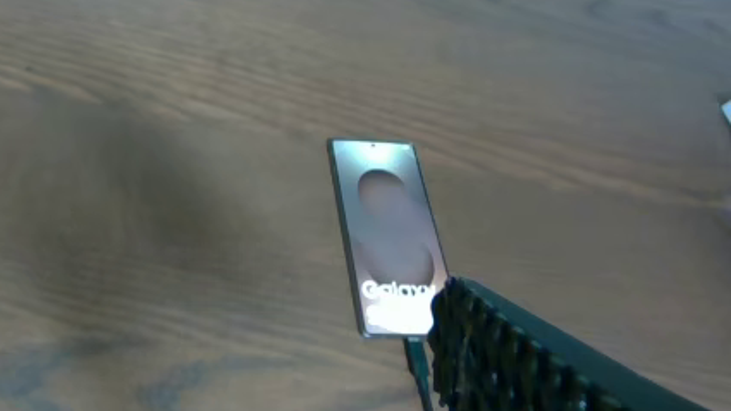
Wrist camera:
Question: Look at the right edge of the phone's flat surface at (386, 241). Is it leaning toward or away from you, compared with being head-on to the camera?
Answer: away from me

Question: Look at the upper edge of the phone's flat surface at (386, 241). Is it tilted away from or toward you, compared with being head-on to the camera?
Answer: away from me

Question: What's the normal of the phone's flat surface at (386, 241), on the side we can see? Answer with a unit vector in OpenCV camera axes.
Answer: x=0.42, y=-0.42, z=-0.80

